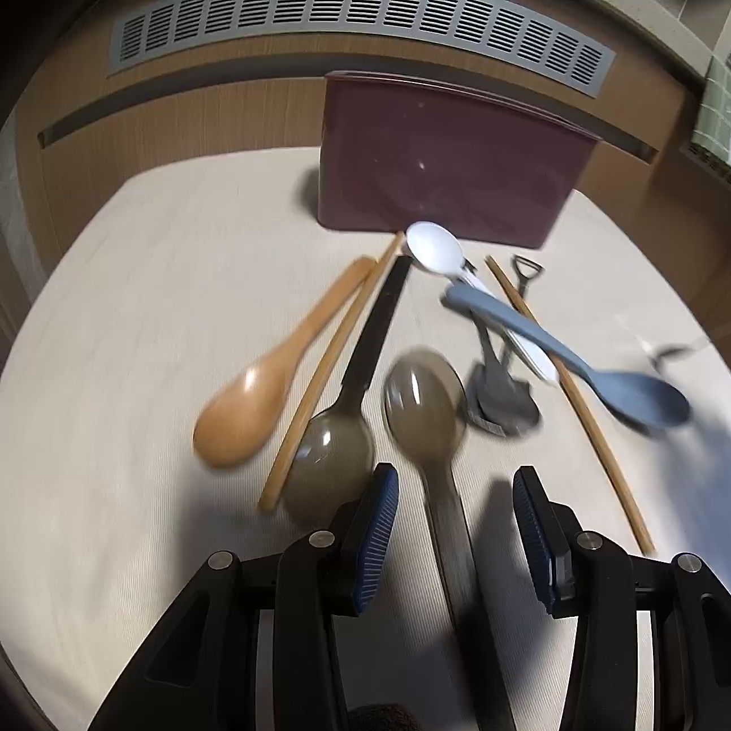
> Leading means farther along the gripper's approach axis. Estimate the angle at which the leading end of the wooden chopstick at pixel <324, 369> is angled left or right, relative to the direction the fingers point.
right by 12°
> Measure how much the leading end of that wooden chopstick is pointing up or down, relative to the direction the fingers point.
up by 36°
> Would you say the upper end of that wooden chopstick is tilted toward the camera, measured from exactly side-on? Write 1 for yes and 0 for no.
0
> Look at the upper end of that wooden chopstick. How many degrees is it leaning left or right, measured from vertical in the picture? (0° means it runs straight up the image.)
right by 26°
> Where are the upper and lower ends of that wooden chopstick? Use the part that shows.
<401, 232> and <263, 512>
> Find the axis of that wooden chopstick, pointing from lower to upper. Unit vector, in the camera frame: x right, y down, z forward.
[0.32, -0.74, 0.59]
